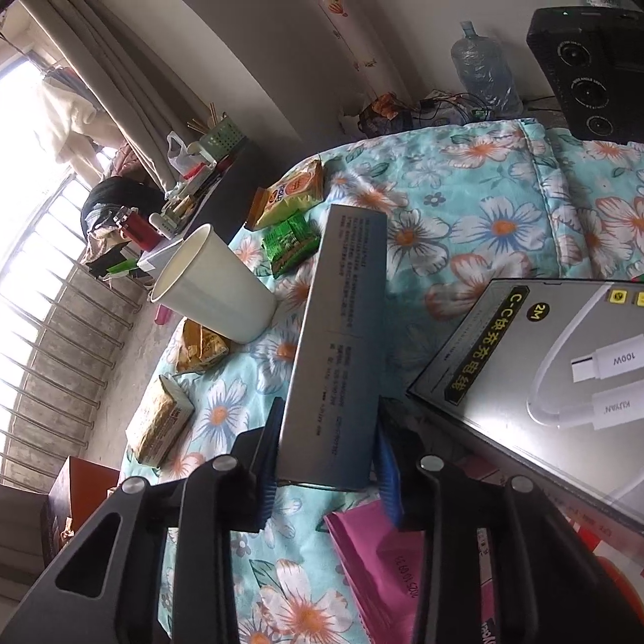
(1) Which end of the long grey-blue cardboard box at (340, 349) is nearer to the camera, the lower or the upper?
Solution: Lower
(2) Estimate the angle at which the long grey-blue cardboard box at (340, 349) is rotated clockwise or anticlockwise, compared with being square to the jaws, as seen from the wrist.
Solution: 12° clockwise
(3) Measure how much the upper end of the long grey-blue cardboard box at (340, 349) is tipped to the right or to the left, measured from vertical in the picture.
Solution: 8° right
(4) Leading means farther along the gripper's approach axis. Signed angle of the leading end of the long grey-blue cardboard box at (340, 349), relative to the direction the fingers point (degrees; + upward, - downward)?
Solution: 49
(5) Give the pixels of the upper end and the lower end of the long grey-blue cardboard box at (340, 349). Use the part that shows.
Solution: (359, 207) and (319, 491)
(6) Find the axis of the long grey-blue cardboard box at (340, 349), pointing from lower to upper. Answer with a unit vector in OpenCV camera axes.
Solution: [0.15, -0.87, 0.46]
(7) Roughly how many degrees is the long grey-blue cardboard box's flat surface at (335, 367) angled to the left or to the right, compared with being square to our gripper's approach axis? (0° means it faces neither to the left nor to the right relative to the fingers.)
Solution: 6° right
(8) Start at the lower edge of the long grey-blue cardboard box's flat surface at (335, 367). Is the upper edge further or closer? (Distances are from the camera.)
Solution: Further
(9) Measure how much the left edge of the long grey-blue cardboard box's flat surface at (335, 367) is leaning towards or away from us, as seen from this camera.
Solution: 8° towards
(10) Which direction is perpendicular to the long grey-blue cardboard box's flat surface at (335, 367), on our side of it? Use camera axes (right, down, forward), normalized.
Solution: [0.09, -0.45, -0.89]
